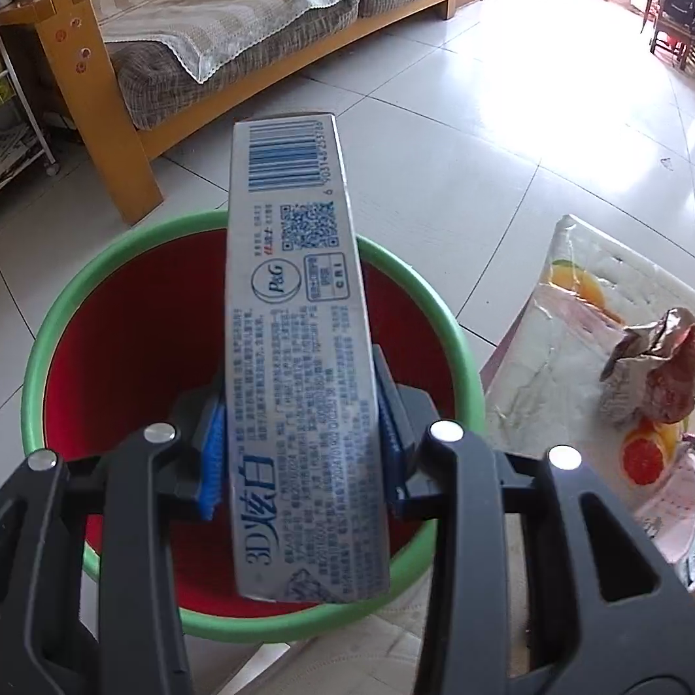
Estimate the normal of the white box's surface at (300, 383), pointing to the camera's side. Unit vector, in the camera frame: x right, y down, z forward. x=0.04, y=-0.29, z=-0.96
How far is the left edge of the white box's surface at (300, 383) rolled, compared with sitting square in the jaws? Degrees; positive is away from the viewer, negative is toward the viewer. 4
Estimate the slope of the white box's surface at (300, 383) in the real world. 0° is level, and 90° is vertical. 9°
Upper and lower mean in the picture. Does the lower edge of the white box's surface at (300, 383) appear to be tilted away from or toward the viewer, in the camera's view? Toward
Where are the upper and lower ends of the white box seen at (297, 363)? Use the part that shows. (281, 116) and (316, 605)
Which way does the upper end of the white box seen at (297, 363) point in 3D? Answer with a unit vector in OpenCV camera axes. x=-0.12, y=-0.95, z=0.28
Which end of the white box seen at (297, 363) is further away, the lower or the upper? Upper
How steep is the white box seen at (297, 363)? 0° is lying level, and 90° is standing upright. 9°
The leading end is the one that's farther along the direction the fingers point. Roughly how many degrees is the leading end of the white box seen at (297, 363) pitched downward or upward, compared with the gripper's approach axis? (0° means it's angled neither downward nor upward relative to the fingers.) 45° up
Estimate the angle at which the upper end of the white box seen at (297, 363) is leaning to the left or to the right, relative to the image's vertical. 4° left
